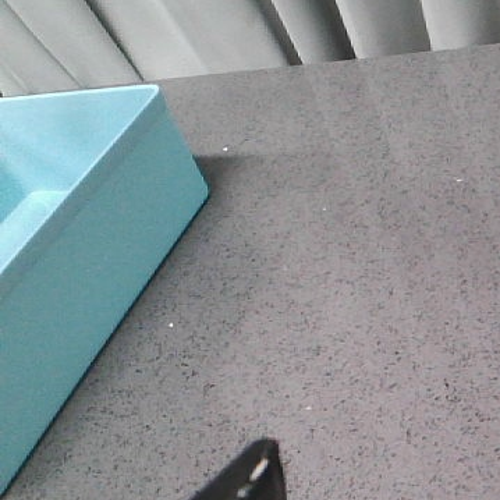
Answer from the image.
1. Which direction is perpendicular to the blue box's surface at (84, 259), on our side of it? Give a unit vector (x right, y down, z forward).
(0.84, 0.07, -0.54)
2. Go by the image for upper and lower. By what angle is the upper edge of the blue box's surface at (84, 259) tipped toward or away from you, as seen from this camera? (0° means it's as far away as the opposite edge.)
toward by 6°
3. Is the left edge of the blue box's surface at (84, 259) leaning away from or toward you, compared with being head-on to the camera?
toward
